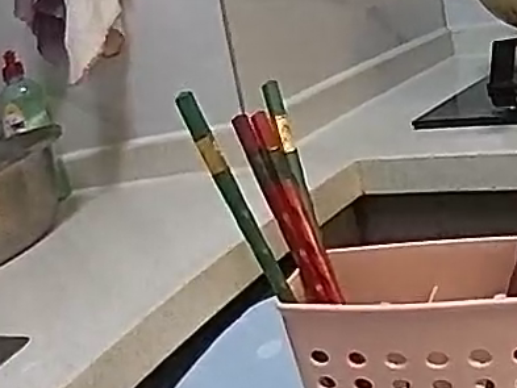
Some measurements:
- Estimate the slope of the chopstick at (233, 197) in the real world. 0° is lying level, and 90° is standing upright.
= 76 degrees.
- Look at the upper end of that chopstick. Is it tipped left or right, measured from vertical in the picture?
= Left.
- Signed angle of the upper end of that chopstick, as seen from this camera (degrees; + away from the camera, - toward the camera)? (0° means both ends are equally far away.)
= -9
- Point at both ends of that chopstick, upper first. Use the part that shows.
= (180, 91) and (289, 302)
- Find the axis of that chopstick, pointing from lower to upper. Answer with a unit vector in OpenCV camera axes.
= [-0.47, -0.87, -0.17]
